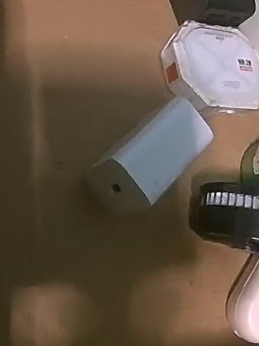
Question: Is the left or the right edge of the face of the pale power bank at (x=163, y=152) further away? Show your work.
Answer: Normal (right, down, forward): (0.40, -0.15, -0.91)
Result: right

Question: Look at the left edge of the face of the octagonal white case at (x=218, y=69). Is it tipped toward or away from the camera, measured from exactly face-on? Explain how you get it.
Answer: Normal (right, down, forward): (0.38, -0.13, -0.92)
Result: toward

